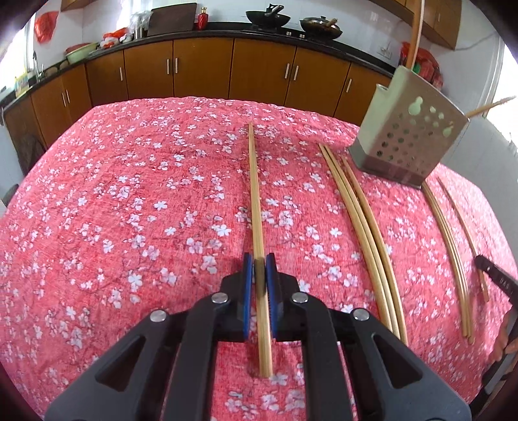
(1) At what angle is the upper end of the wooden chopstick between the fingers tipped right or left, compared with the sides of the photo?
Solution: left by 4 degrees
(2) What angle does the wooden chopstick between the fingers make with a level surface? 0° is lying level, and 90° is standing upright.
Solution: 1 degree
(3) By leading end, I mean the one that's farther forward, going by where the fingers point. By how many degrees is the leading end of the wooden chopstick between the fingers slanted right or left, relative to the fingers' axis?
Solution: left by 4 degrees
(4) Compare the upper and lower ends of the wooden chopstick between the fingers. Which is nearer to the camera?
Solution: the lower end
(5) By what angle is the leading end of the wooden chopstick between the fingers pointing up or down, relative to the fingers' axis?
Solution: up by 36 degrees
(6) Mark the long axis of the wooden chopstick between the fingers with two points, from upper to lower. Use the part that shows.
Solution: (250, 121) and (267, 377)
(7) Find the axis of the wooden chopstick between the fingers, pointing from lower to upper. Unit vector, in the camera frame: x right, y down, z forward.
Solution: [-0.06, -0.78, 0.63]
